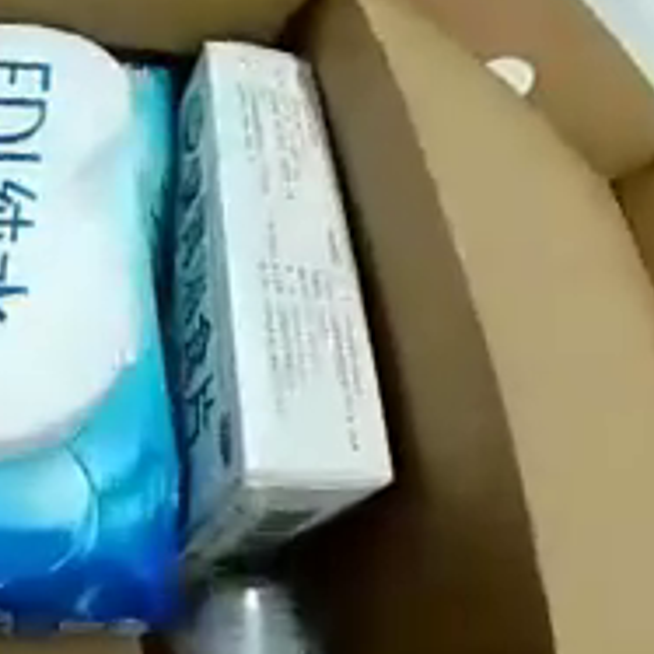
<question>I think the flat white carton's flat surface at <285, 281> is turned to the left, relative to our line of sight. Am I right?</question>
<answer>No.</answer>
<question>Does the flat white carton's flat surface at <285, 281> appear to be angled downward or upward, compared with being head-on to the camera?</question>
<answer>Upward.</answer>
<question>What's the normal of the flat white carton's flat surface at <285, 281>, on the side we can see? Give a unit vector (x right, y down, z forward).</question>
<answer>[0.39, -0.53, -0.76]</answer>
